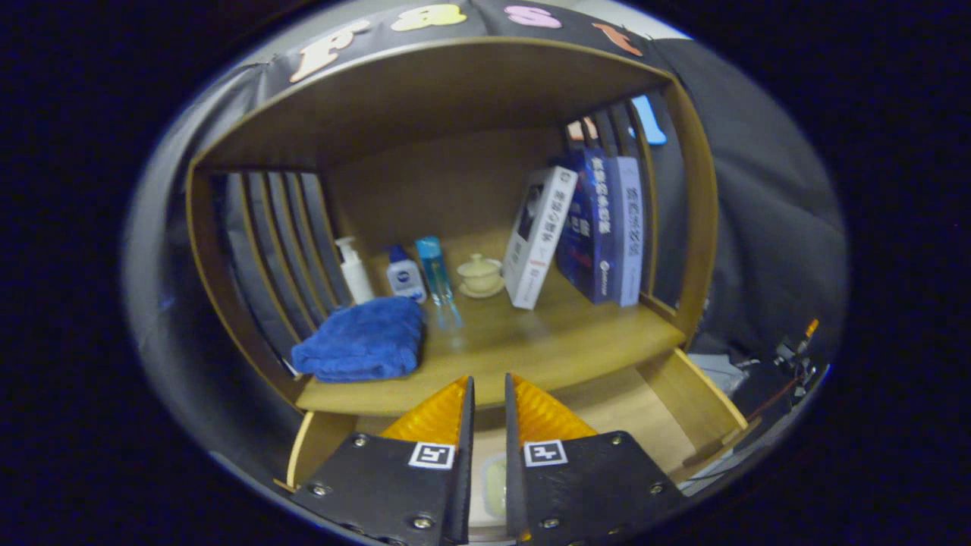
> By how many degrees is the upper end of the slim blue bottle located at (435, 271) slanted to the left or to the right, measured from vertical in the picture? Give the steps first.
Ends: upper (426, 237); lower (445, 304)
Result: left by 16 degrees
